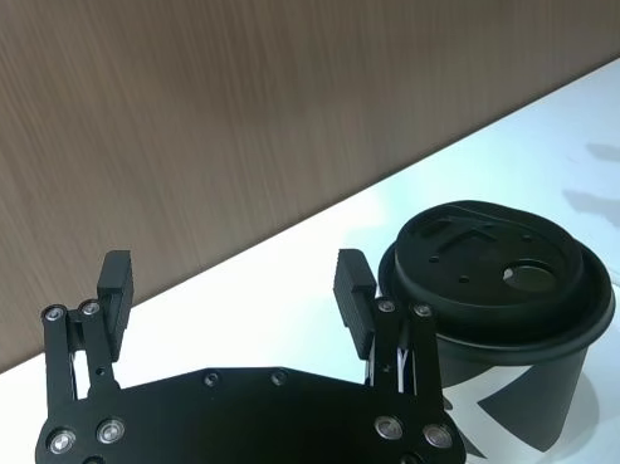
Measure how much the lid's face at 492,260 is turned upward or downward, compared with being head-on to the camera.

50 deg up

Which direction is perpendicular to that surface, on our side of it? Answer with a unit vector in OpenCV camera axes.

[-0.16, -0.80, -0.58]

